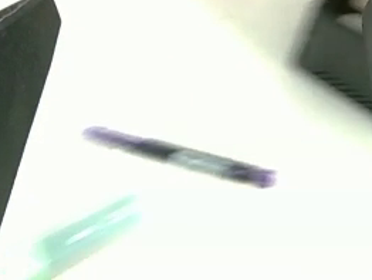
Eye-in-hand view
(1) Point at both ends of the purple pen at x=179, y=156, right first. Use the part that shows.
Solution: x=275, y=180 and x=84, y=130
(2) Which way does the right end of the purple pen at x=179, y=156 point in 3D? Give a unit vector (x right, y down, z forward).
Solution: (0.96, 0.25, -0.11)
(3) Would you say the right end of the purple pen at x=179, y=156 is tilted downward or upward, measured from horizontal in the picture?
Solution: Down
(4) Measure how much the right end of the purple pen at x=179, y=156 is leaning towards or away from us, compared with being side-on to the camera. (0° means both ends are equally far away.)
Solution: 7 deg towards
